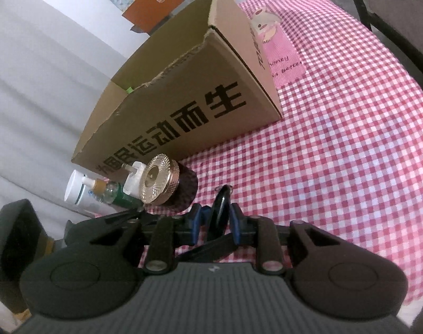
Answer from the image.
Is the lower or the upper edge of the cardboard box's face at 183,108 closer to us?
The upper edge
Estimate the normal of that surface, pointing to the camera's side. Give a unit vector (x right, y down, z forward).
[-0.02, 0.90, -0.44]
